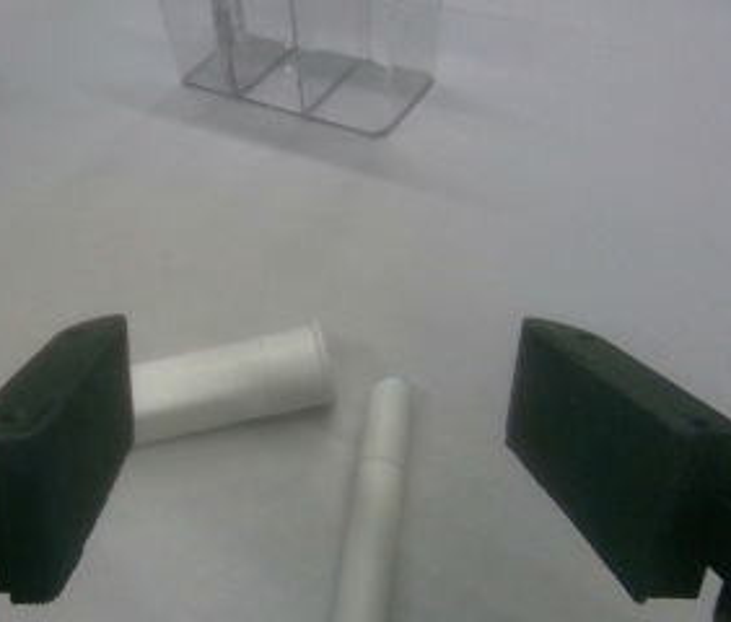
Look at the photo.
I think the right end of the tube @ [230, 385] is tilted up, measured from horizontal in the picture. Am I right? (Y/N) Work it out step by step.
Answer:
Ends: right [329, 365]; left [128, 405]
Result: Y
